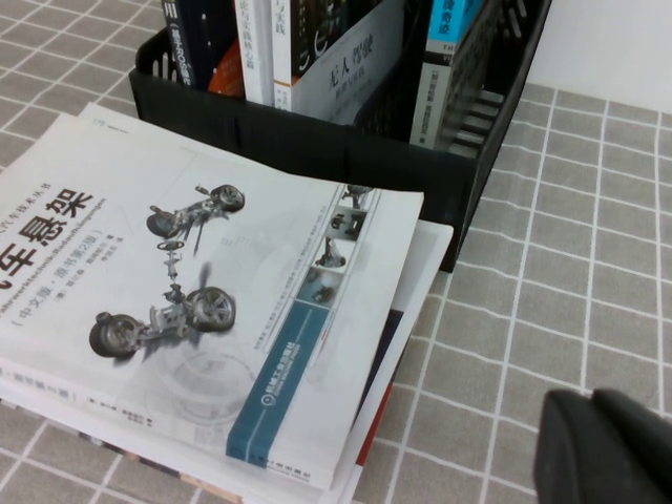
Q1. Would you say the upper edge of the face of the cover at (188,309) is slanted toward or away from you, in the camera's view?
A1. away

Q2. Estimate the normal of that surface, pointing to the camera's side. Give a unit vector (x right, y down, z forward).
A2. (0.06, -0.67, -0.74)

